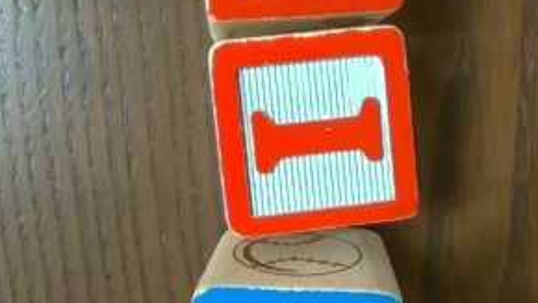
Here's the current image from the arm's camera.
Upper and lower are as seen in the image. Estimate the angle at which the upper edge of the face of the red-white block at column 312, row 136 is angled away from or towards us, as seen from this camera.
3° towards
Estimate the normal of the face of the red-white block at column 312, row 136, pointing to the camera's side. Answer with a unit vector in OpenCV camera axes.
[0.05, 0.08, -1.00]
